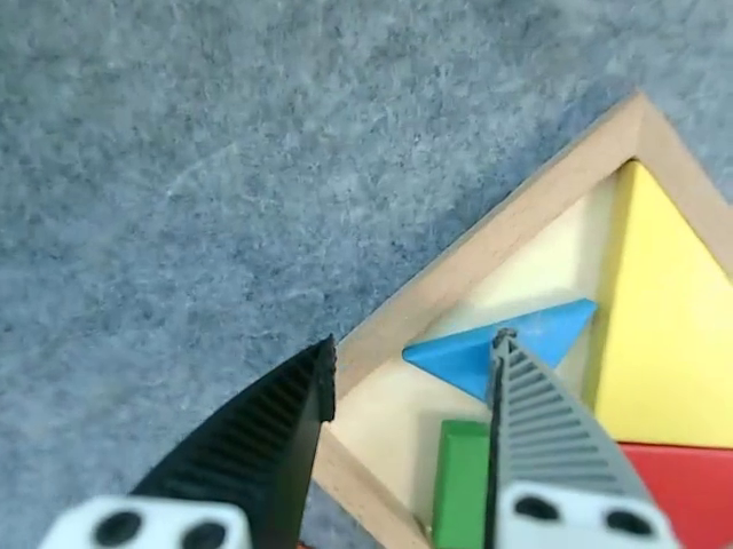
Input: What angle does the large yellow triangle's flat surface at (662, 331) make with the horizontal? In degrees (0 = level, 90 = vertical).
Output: 0°.
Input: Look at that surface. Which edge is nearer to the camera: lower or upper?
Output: Upper.
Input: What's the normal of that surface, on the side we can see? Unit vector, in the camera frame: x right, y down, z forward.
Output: (-0.04, 0.23, -0.97)
